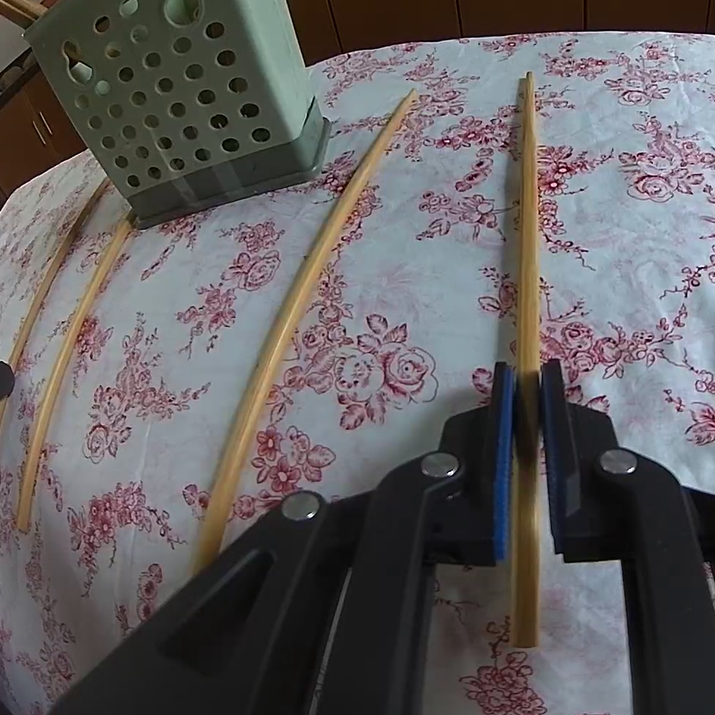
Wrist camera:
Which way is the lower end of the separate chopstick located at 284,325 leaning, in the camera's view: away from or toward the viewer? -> toward
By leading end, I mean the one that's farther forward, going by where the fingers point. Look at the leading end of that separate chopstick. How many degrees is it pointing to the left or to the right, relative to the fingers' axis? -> right by 10°
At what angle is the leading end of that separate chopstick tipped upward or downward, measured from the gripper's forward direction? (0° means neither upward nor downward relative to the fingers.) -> up by 37°
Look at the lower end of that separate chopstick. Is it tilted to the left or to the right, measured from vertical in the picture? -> left
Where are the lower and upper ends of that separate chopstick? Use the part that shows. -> 201,573 and 414,91
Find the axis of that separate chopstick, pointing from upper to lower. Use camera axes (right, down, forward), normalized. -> (-0.32, 0.87, -0.36)
